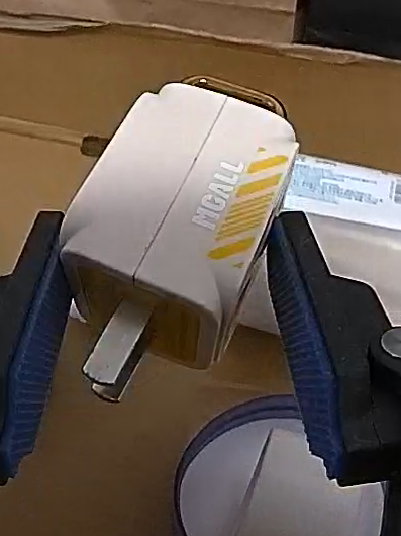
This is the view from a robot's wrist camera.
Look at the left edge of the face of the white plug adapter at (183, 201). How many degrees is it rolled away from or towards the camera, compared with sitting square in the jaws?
away by 2 degrees
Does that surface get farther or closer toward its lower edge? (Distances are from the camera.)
closer
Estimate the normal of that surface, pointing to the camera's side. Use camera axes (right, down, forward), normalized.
[0.01, -0.35, -0.94]
